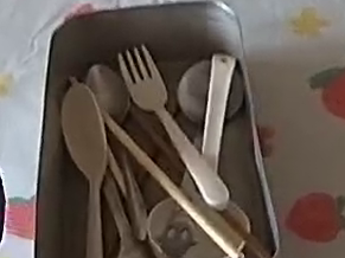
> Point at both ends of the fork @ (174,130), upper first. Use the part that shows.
(124,51) and (225,207)
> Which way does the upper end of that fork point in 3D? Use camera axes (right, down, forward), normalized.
x=-0.34, y=-0.54, z=0.77
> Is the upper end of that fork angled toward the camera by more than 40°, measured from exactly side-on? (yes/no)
No
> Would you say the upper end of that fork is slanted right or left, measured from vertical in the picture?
Left
